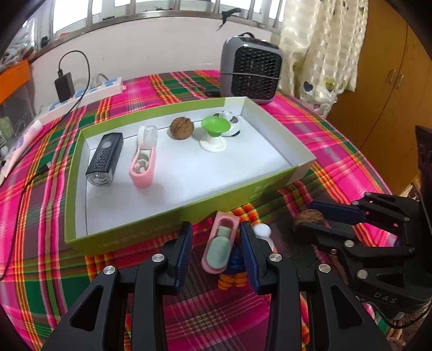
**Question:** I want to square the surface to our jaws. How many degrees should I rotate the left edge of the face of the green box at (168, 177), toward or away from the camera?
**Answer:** Turn it away from the camera by 6 degrees.

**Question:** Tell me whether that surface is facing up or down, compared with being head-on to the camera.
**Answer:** Up.

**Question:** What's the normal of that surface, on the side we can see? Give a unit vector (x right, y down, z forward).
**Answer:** (0.13, -0.64, -0.76)

